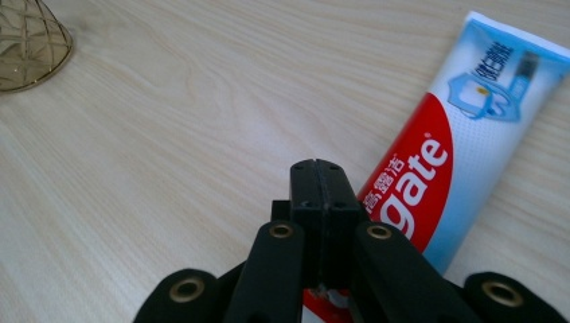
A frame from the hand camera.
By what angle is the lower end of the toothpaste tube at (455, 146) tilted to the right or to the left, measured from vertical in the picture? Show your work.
Ends: lower (396, 245); upper (529, 23)
Result: left by 31 degrees
